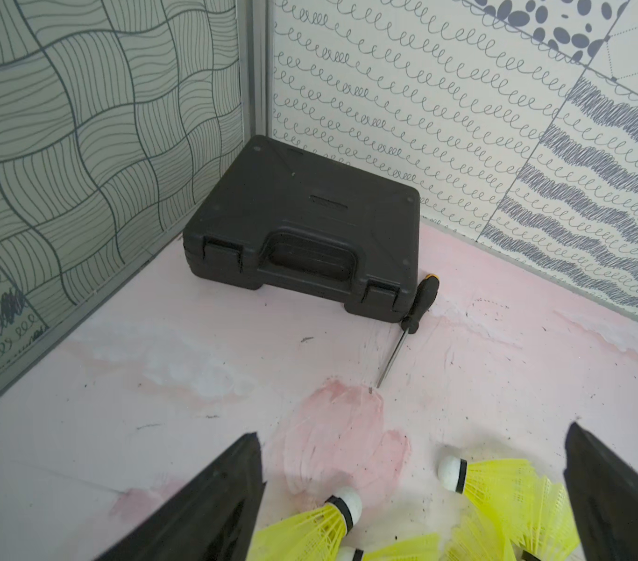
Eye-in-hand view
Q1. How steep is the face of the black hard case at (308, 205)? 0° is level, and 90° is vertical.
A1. 1°

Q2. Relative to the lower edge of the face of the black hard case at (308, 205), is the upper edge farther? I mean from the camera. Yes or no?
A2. yes

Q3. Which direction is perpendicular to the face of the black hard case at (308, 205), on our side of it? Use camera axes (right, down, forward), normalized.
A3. [0.11, -0.60, -0.79]

